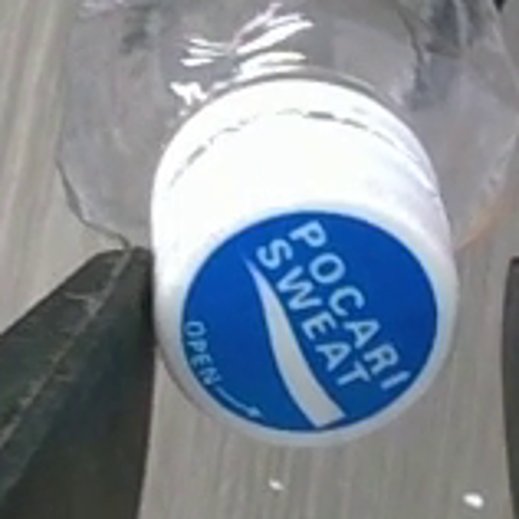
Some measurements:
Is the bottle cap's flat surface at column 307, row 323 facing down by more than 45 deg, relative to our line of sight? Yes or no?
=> No.
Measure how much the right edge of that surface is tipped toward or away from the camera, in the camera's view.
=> 3 deg away from the camera.
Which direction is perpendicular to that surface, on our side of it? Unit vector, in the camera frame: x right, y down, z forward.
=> (0.02, 0.43, -0.90)
